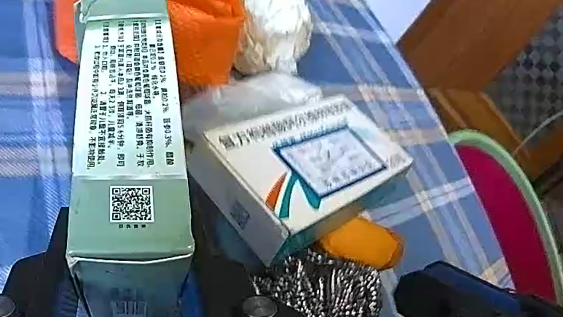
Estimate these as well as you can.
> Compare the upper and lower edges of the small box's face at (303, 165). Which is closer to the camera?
The lower edge
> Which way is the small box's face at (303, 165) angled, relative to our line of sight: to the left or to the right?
To the right
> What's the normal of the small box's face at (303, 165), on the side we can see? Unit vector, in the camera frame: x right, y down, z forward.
x=0.39, y=-0.72, z=-0.57
